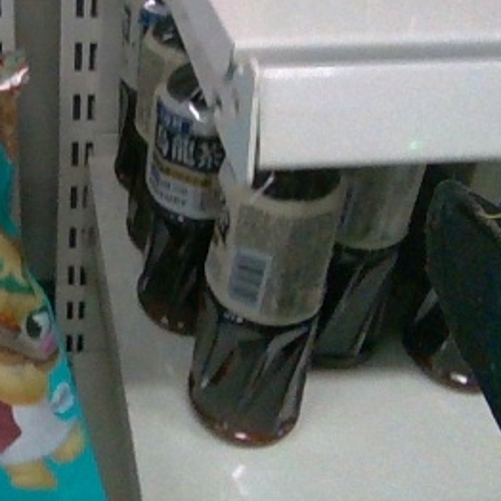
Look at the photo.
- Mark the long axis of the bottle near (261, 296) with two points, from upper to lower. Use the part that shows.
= (278, 160) and (242, 444)
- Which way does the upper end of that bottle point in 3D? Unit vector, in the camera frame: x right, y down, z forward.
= x=0.11, y=-0.74, z=-0.66
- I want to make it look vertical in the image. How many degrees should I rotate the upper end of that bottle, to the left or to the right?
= turn it left by 7°
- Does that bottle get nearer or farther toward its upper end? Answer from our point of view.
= nearer
